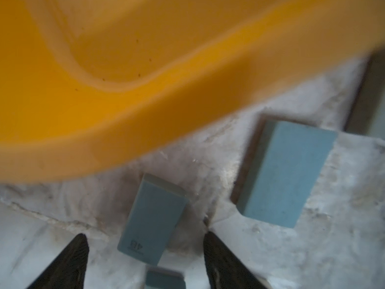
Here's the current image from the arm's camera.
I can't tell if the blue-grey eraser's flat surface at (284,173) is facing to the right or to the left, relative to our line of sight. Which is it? To the right.
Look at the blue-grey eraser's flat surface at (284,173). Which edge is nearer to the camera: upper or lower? The upper edge.
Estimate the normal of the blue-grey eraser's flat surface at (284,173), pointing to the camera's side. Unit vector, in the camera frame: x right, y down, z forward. (0.13, 0.21, -0.97)
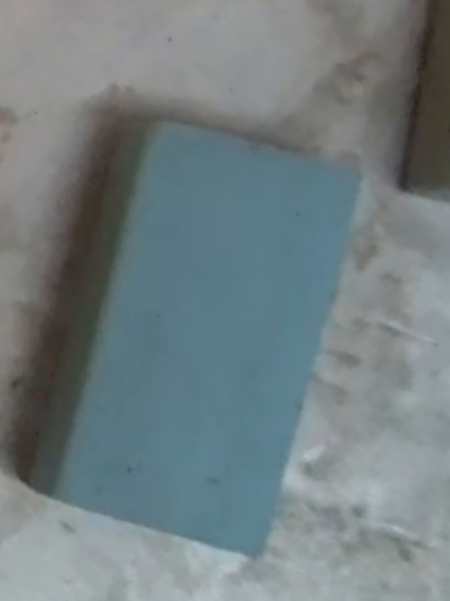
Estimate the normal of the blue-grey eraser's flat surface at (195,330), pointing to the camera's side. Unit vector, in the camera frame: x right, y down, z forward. (0.45, 0.03, -0.89)
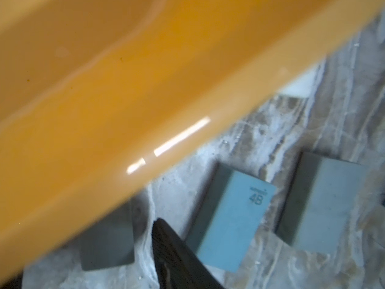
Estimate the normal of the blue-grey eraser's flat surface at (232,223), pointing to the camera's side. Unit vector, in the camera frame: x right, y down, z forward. (0.50, 0.26, -0.83)
